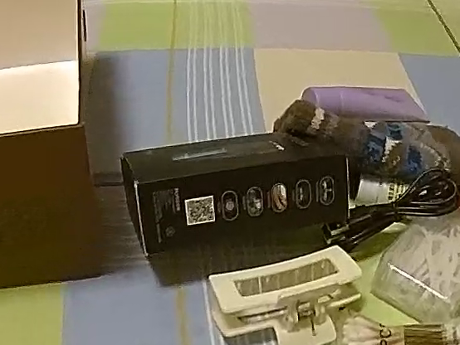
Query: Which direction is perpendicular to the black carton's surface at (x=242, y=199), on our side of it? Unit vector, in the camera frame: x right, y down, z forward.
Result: x=0.28, y=0.21, z=-0.94
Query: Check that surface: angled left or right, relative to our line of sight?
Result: right
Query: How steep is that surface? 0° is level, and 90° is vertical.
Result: 60 deg
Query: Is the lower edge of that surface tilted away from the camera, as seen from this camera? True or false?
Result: true
